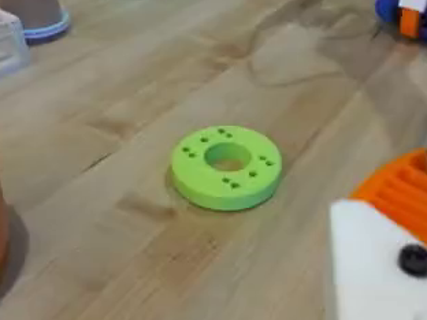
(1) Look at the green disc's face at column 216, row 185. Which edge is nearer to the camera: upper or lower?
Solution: Lower
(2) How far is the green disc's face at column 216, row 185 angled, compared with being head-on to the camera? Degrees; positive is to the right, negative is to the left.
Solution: 0
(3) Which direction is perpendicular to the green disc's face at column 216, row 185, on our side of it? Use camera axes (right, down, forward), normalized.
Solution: [0.00, -0.75, -0.66]
